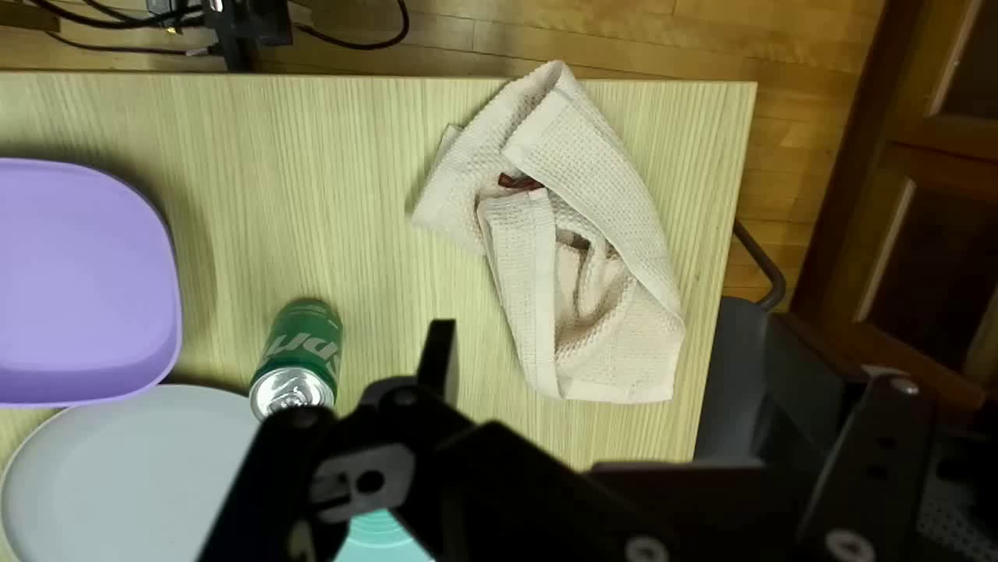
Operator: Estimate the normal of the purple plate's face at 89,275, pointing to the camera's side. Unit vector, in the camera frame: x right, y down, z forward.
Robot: x=0.19, y=0.36, z=-0.91
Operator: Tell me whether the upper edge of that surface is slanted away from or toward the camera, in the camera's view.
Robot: toward the camera
